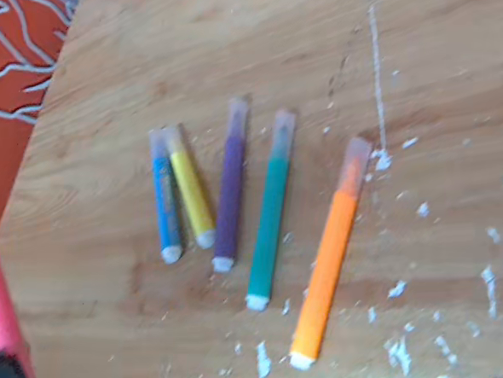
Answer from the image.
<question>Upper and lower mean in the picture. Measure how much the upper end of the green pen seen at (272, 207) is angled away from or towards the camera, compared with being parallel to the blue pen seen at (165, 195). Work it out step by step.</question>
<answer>Ends: upper (287, 109); lower (256, 310)
Axis, lower to upper (right, down, forward): (0.17, -0.93, 0.33)
Other ends: upper (156, 129); lower (174, 263)
Other axis, lower to upper: (-0.22, -0.74, 0.63)
Result: Towards by 19°.</answer>
